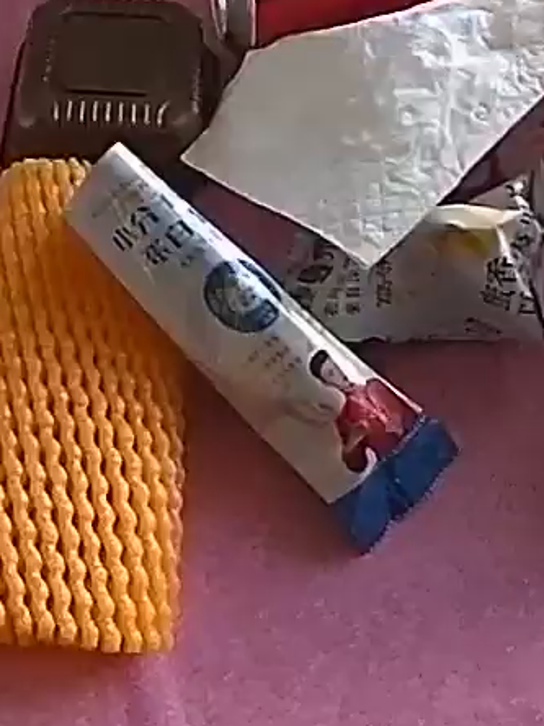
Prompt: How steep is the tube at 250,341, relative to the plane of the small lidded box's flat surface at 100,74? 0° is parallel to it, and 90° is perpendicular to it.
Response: 22°

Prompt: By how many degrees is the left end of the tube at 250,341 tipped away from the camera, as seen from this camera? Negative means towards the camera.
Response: -7

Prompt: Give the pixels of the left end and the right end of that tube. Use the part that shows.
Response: 84,170 and 425,501

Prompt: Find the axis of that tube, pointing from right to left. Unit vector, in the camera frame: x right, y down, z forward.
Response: [-0.69, -0.71, -0.15]

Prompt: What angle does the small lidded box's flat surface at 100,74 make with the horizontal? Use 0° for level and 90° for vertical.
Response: 1°

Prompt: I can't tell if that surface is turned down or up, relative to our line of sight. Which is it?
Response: up

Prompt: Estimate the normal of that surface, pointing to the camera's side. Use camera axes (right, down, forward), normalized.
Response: [0.06, -0.41, -0.91]

